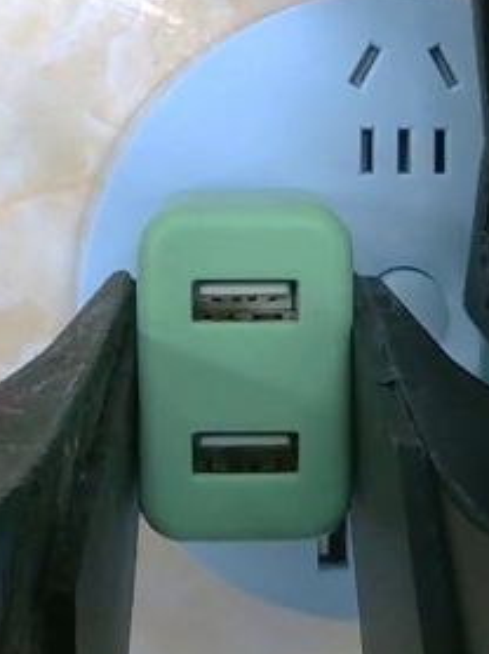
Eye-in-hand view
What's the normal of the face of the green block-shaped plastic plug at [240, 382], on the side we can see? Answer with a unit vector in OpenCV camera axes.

(0.05, 0.16, -0.99)

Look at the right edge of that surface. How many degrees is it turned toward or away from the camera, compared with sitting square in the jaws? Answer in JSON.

{"direction": "away", "degrees": 4}

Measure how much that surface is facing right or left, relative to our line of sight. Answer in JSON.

{"direction": "right", "degrees": 3}

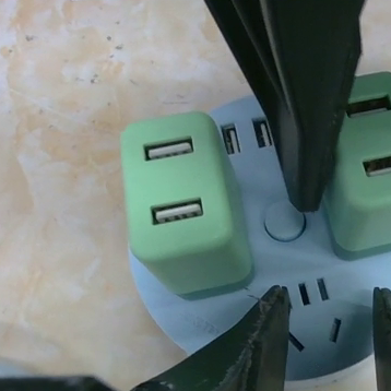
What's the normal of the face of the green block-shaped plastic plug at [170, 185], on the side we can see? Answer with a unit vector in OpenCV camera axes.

(-0.21, -0.43, -0.88)

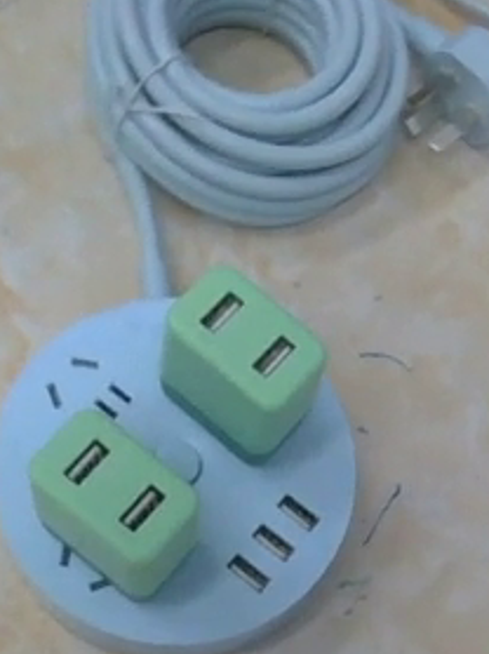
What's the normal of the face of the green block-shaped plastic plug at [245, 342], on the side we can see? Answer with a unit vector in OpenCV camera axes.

(0.07, -0.41, -0.91)

